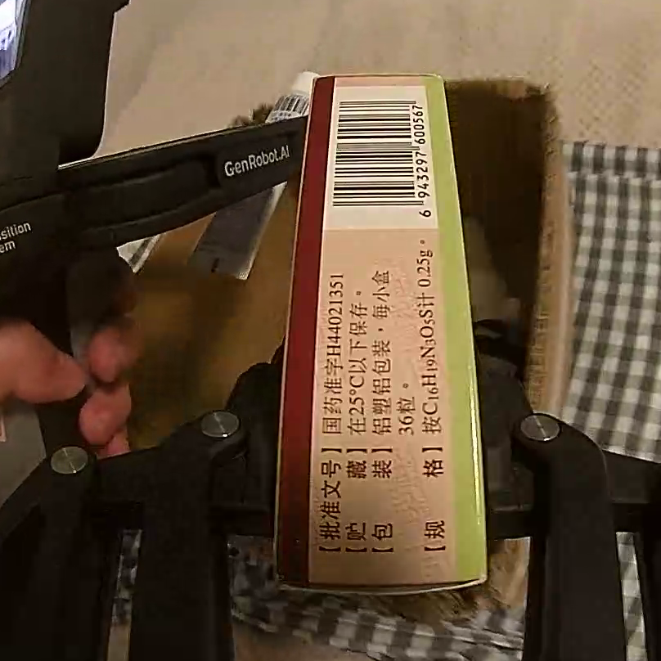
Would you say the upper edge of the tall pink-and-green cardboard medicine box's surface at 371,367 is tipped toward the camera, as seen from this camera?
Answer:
No
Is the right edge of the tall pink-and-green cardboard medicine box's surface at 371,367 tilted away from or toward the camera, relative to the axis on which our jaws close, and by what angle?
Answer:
2° toward the camera
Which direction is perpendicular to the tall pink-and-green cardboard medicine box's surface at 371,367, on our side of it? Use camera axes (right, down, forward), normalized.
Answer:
(-0.11, -0.39, -0.92)
